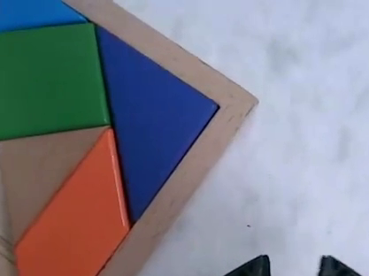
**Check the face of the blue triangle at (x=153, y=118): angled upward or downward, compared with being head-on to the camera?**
up

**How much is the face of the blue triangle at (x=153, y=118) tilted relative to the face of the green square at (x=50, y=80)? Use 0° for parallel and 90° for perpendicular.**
0 degrees

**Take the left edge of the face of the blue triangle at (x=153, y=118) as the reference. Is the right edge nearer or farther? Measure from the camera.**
nearer

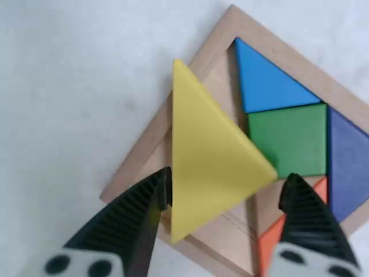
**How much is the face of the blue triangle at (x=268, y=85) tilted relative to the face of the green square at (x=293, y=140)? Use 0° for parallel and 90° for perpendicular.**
2 degrees

